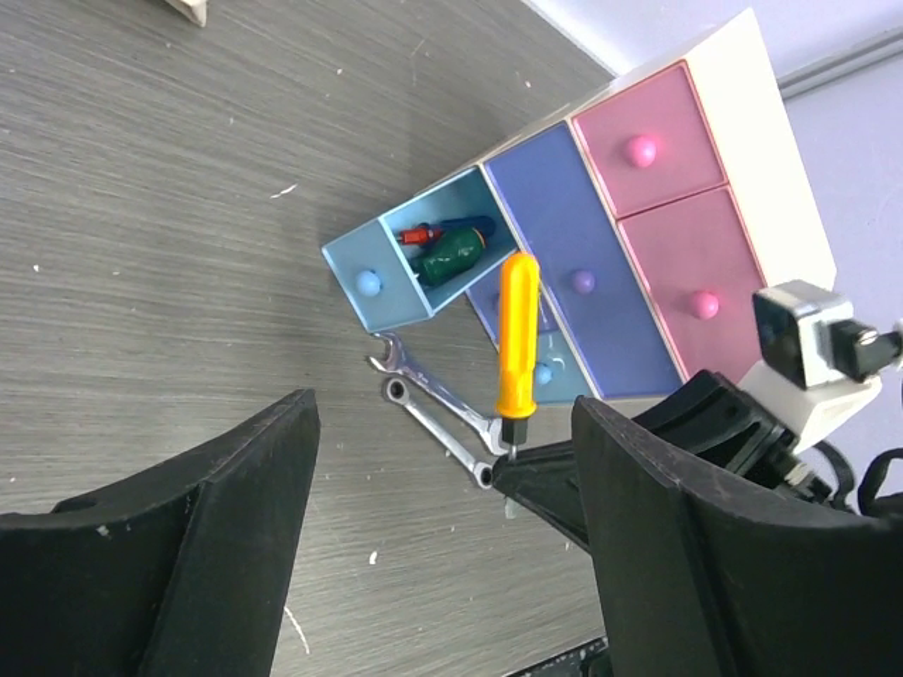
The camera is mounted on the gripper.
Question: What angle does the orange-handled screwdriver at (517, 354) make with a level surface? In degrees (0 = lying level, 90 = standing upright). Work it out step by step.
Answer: Ends: upper (520, 253); lower (514, 456)
Axis, lower to upper (right, down, forward): [-0.01, -0.96, -0.29]
Up: [0.68, -0.14, -0.72]
Result: 20 degrees.

